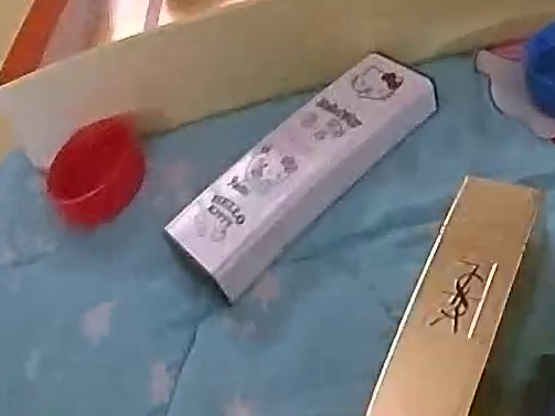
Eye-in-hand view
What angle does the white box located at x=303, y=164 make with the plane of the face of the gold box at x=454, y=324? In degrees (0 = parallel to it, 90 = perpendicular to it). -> 1°
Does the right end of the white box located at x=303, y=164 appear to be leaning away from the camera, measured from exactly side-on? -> yes
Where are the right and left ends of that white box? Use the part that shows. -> x=418, y=63 and x=196, y=272
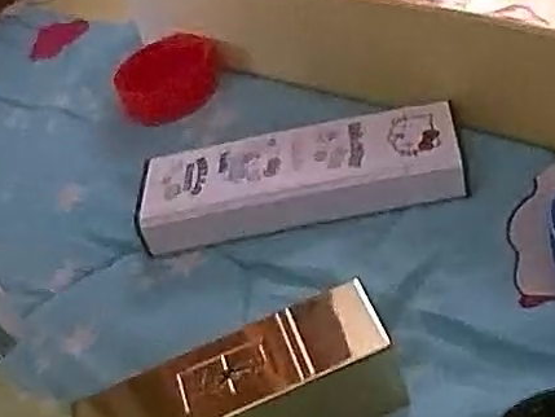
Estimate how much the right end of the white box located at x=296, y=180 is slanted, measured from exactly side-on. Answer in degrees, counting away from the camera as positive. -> -8
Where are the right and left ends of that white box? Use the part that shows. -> x=459, y=143 and x=135, y=220
